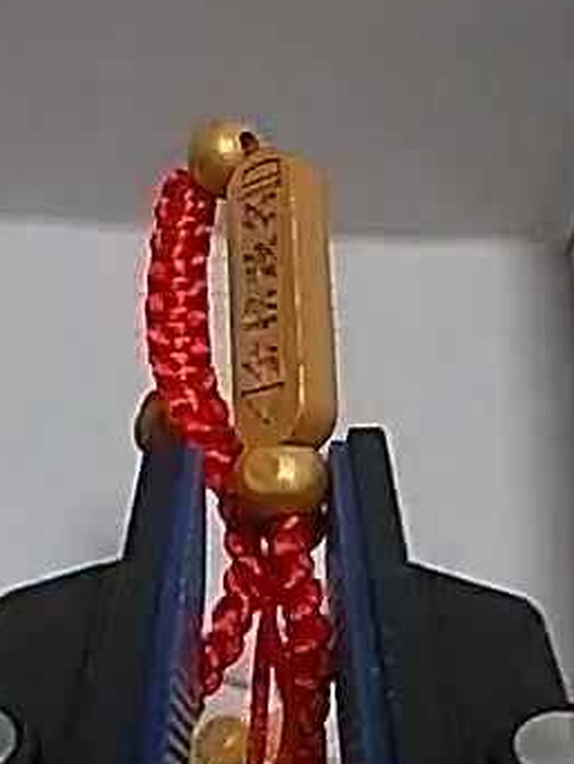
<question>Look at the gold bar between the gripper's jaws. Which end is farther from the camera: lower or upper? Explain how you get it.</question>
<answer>Ends: lower 278,449; upper 273,150
Axis, upper to lower (right, down, forward): (0.02, 0.88, -0.47)
Result: upper</answer>
